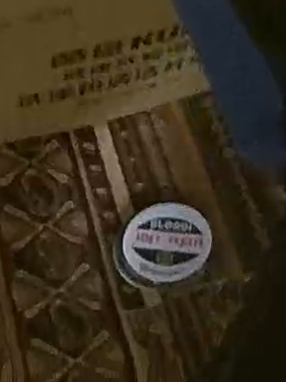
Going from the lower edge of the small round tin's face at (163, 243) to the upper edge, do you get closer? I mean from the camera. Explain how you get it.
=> Normal (right, down, forward): x=0.14, y=-0.35, z=-0.93
Result: nope
